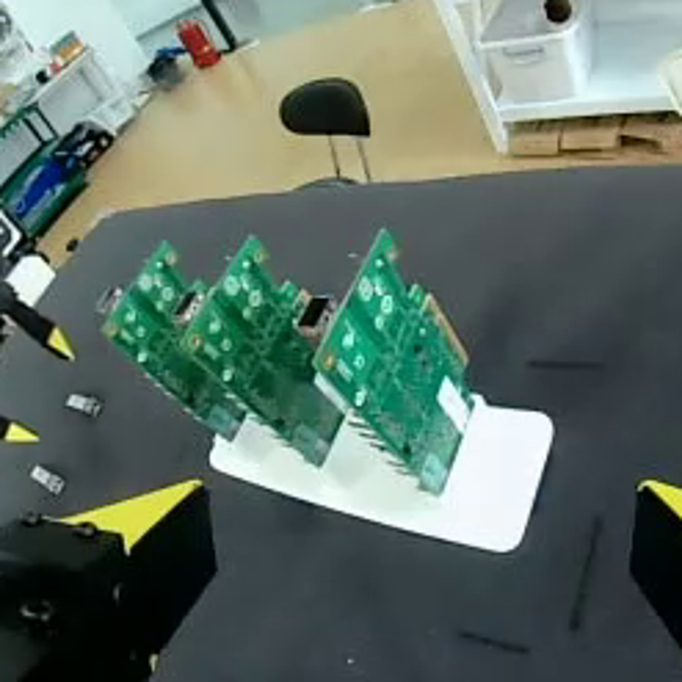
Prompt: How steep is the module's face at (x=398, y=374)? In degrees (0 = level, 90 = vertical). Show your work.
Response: Normal (right, down, forward): x=0.78, y=0.08, z=-0.62
Up: x=-0.48, y=-0.59, z=-0.65
Result: 89 degrees

